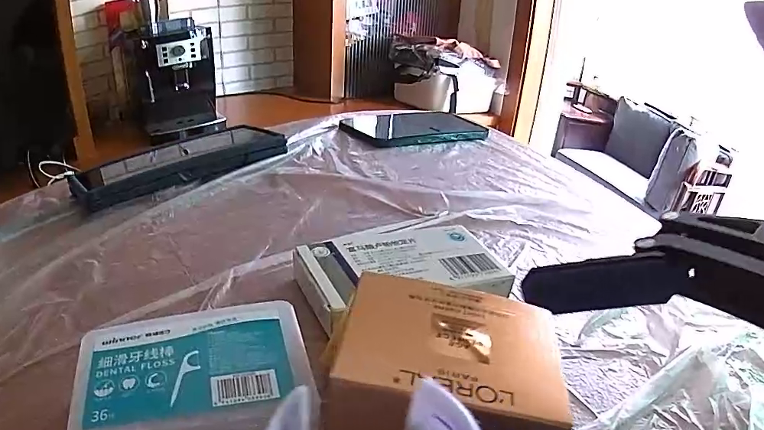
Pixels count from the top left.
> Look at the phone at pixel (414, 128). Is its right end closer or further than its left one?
Further
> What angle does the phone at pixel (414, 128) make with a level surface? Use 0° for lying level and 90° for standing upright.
1 degree
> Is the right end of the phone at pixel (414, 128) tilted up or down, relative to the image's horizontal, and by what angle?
Up by 1 degree
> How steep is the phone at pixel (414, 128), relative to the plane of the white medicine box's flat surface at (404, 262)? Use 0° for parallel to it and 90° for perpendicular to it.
0 degrees
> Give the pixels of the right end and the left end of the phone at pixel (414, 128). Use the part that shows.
(488, 129) and (339, 132)
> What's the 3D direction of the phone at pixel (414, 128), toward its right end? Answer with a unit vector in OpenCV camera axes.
x=0.88, y=-0.13, z=0.45
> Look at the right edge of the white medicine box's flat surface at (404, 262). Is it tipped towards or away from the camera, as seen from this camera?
Away from the camera
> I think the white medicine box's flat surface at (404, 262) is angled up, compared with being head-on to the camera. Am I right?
Yes
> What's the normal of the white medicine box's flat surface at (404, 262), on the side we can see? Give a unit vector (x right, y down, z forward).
x=0.09, y=-0.89, z=-0.45
